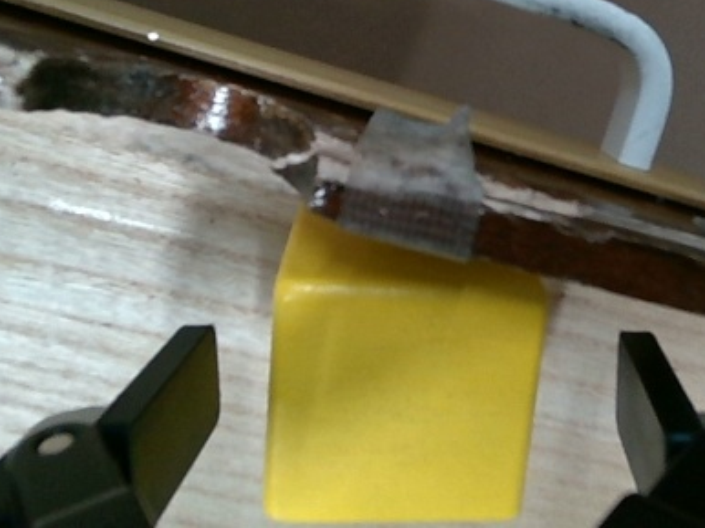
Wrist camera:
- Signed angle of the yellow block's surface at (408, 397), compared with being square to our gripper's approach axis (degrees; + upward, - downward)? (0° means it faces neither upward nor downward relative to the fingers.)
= -6
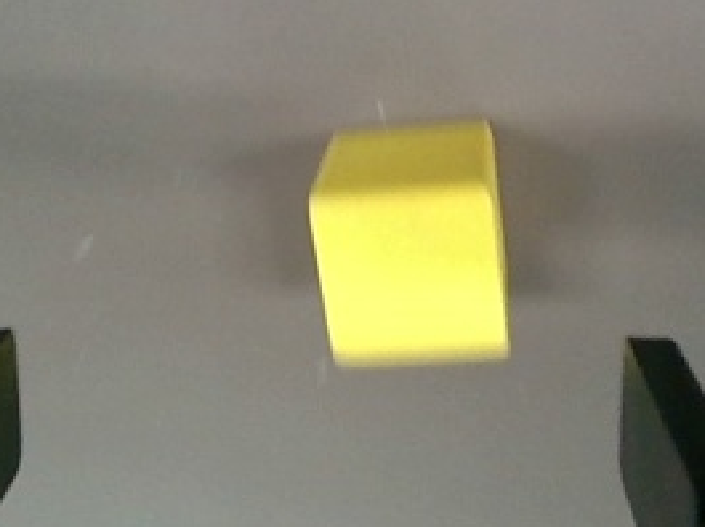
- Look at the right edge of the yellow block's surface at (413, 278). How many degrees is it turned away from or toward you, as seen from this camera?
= Toward me by 4°
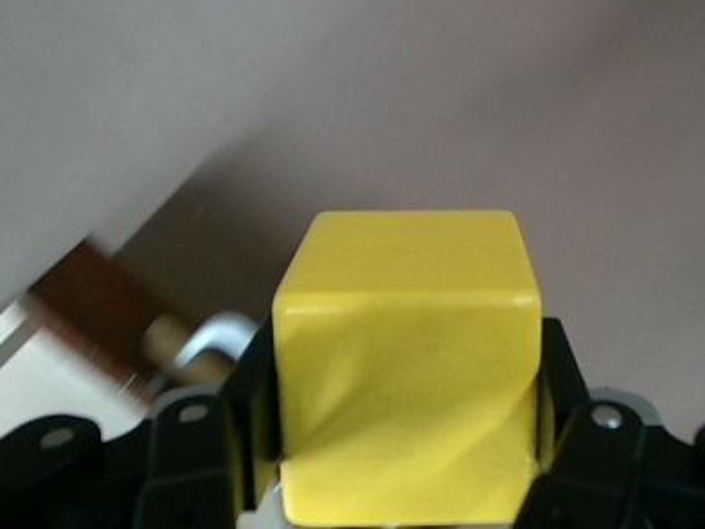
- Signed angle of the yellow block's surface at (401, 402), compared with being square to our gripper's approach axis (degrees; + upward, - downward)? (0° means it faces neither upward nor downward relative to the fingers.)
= -3
